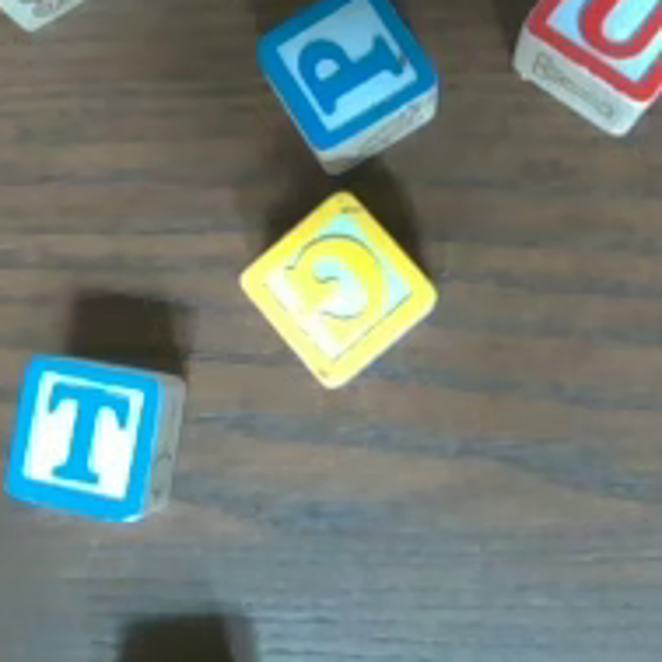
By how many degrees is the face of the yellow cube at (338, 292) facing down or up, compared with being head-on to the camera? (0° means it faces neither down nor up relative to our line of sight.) up by 3 degrees
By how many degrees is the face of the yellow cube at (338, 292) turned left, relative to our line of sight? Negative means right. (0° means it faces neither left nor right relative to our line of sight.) 2
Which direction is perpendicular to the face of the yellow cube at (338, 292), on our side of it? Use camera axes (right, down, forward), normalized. [-0.04, -0.02, -1.00]
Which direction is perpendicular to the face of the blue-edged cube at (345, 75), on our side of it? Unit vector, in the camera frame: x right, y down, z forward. [-0.07, -0.02, -1.00]
